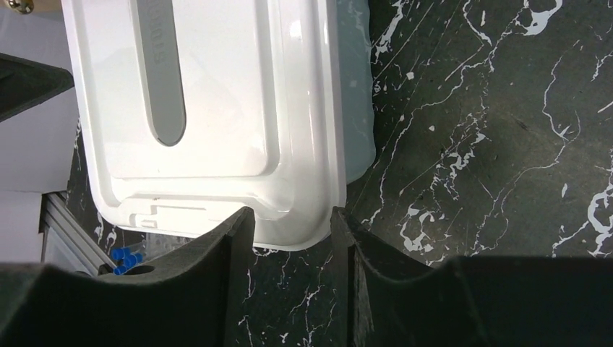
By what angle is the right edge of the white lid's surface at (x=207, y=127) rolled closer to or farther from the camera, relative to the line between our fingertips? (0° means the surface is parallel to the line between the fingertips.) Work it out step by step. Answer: Normal (right, down, forward): x=-0.44, y=0.15, z=-0.89
Line between the fingertips: x=1.00, y=-0.01, z=0.01
Result: 27° closer to the camera.
